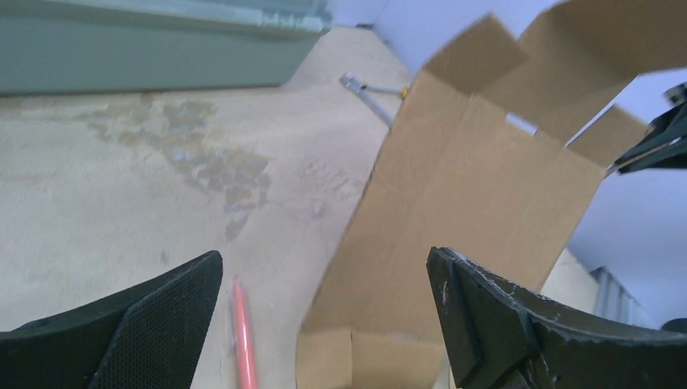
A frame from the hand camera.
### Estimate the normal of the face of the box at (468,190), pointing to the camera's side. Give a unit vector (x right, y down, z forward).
x=0.26, y=0.32, z=-0.91

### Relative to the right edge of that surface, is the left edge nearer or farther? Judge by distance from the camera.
Nearer.

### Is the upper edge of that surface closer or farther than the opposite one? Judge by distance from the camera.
Closer.

